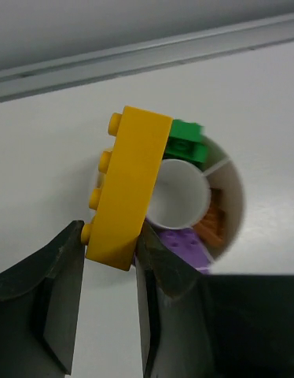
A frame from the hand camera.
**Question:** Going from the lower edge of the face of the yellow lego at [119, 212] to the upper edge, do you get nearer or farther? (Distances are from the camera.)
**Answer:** Nearer.

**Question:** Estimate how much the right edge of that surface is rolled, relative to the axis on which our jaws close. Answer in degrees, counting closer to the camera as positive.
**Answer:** 5

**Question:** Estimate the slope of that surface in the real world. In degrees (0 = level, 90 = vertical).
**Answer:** 20 degrees.

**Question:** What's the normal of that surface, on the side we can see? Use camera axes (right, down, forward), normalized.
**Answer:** [0.00, 0.15, -0.99]

